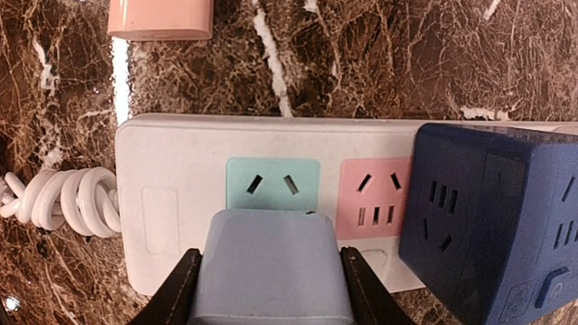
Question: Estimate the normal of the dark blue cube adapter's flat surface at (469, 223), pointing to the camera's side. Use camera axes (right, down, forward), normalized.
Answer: x=-0.99, y=-0.04, z=-0.16

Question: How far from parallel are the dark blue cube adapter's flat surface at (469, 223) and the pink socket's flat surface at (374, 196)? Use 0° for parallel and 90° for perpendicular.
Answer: 89°.

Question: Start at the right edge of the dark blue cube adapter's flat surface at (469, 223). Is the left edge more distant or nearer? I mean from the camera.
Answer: More distant.

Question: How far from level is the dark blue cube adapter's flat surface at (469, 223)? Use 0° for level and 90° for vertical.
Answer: 88°.

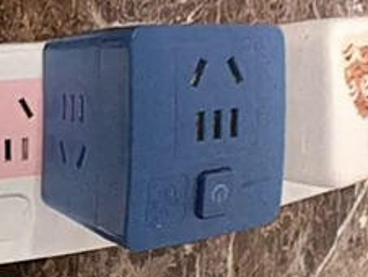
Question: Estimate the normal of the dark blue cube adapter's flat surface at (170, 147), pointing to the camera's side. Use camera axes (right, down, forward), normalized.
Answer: x=0.60, y=0.09, z=-0.80

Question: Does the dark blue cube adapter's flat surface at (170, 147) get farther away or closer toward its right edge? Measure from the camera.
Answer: Farther away.

